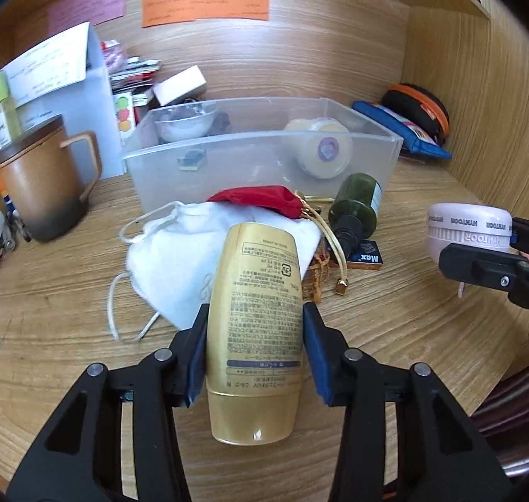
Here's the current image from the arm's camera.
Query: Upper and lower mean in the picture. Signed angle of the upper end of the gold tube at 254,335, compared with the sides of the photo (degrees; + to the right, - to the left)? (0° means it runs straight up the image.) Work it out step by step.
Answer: Ends: upper 261,223; lower 247,446
Result: 4
